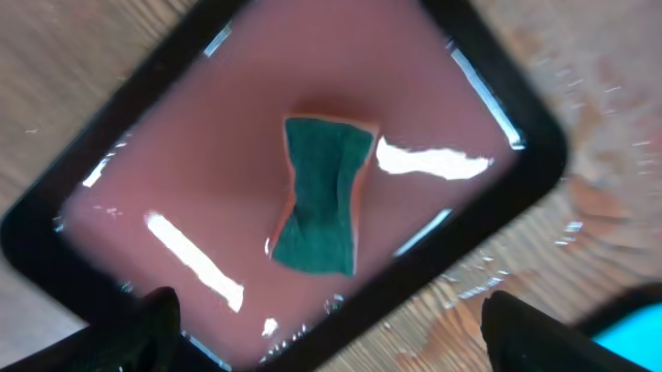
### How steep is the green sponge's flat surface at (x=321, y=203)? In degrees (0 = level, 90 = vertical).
6°

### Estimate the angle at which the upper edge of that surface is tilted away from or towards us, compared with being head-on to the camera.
towards by 22°

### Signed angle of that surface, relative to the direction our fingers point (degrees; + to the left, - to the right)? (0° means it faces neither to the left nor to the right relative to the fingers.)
3

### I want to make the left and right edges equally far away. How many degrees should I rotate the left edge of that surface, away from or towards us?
turn it towards us by 5°

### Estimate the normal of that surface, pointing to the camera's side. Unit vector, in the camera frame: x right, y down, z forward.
[-0.06, 0.33, -0.94]

